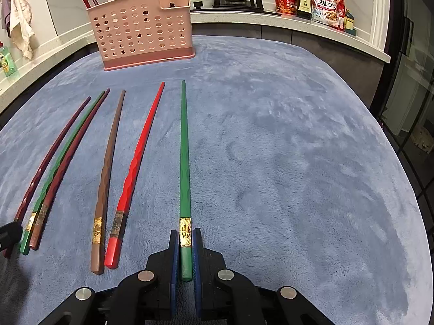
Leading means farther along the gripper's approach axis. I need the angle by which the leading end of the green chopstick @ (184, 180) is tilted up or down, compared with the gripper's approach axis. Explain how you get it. Ends: upper (183, 80); lower (186, 281)
Axis, lower to upper (right, down, forward): [-0.11, -0.72, 0.68]
Fingers: [-0.15, -0.14, 0.98]
Result: Up by 38°.
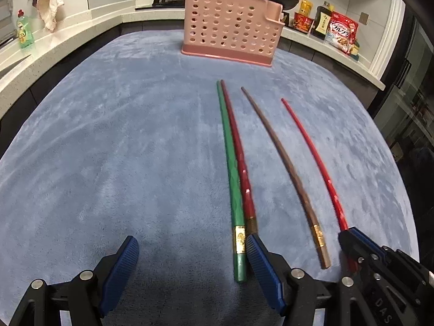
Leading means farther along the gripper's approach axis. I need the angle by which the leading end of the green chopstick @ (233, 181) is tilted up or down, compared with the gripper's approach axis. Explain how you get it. Ends: upper (218, 80); lower (240, 282)
Axis, lower to upper (right, down, forward): [-0.05, -0.79, 0.61]
Fingers: [-0.15, -0.14, 0.98]
Result: Up by 44°.
